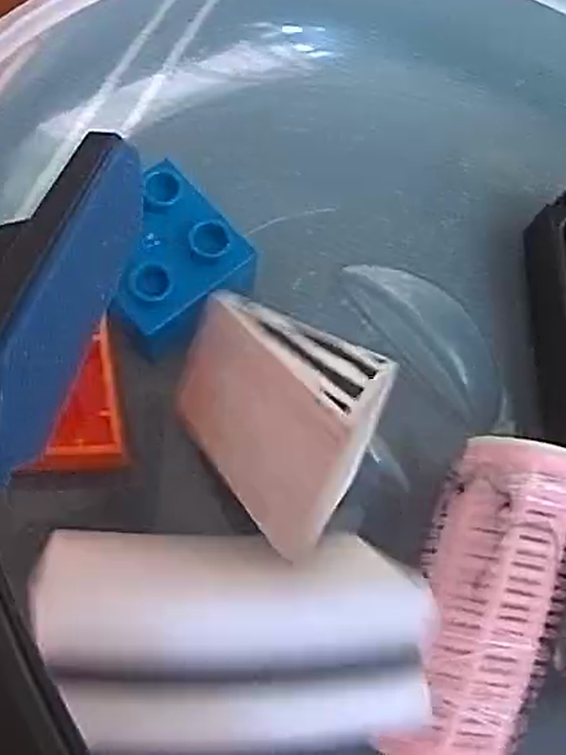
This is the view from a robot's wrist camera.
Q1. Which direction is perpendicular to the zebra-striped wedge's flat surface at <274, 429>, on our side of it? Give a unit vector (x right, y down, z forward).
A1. (-0.81, -0.07, -0.59)

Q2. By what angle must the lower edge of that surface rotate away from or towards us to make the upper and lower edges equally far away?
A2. turn it away from us by 3 degrees

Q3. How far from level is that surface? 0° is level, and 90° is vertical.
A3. 61 degrees

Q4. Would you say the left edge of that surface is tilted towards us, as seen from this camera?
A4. no

